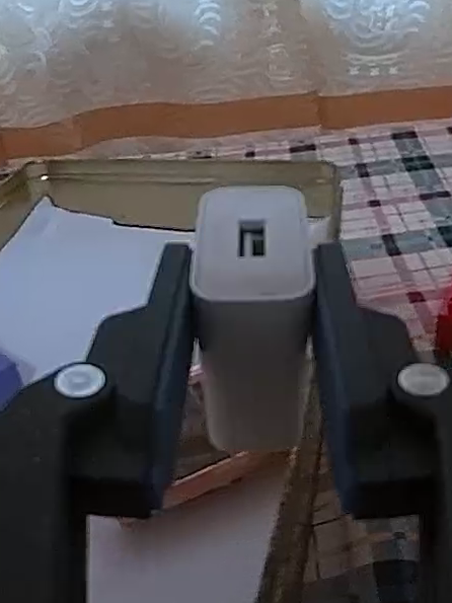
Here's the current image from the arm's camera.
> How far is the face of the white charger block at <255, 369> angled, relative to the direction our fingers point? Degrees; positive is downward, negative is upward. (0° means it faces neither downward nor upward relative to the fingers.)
12
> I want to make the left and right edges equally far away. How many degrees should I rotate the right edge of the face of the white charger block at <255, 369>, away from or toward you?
Turn it 4 deg toward me
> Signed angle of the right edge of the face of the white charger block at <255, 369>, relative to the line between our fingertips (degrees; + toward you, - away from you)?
-1
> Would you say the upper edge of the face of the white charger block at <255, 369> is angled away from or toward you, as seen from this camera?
Toward me
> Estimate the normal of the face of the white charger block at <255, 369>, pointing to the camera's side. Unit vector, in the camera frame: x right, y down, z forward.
x=0.00, y=0.72, z=-0.70
